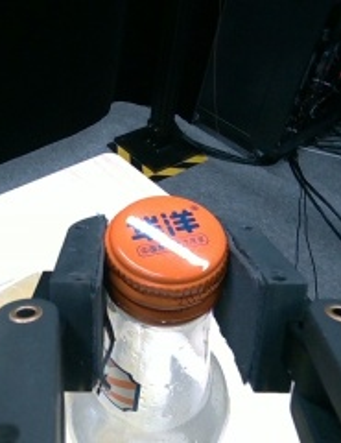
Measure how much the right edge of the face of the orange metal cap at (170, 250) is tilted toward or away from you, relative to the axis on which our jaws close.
0 degrees.
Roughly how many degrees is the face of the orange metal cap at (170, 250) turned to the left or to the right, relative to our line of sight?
To the right by 7 degrees.
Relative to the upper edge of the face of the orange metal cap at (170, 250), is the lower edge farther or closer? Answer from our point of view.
Closer.
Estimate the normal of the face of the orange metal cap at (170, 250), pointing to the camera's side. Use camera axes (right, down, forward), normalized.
x=0.09, y=-0.73, z=-0.68
